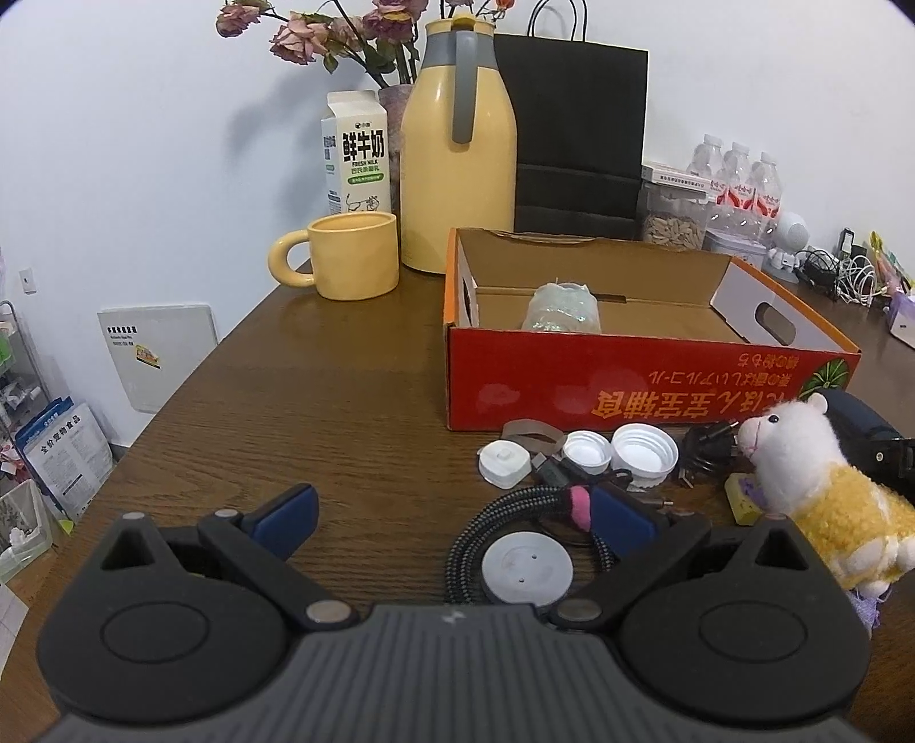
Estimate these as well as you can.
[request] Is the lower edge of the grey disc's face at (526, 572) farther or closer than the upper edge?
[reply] closer
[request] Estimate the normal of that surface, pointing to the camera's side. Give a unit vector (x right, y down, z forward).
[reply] [0.03, -0.84, -0.54]
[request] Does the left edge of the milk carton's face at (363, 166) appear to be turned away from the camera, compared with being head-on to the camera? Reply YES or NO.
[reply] NO
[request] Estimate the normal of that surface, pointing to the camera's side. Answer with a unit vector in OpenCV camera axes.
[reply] [0.49, 0.45, -0.74]
